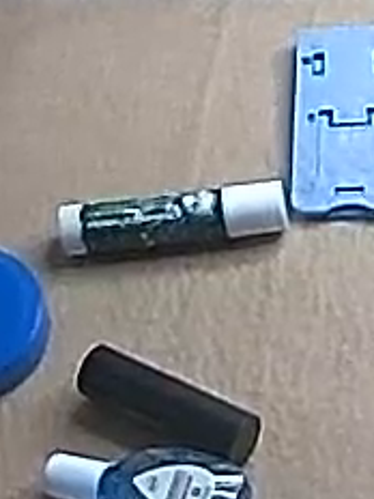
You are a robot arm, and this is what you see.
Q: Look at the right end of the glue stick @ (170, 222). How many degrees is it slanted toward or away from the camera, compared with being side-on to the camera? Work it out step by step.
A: Ends: right (286, 206); left (53, 236)
Axis, left to right (right, down, forward): [0.98, -0.14, -0.11]
Result: toward the camera by 7°
